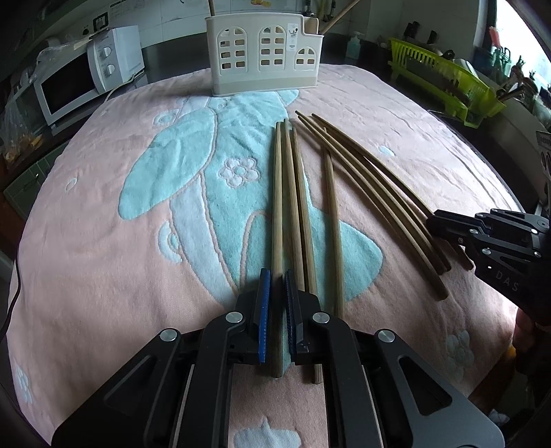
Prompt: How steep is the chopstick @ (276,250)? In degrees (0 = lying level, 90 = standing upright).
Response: 1 degree.

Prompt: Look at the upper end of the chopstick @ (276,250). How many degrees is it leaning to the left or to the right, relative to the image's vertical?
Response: Right by 1 degree.

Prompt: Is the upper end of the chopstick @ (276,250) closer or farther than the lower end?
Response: Farther.

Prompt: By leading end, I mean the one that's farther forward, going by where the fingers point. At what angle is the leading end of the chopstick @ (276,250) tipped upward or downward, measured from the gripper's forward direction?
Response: Up by 40 degrees.

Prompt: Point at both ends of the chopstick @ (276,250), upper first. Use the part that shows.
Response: (278,122) and (275,377)

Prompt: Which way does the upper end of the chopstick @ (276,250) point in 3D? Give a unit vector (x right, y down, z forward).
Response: x=0.01, y=-0.83, z=0.56

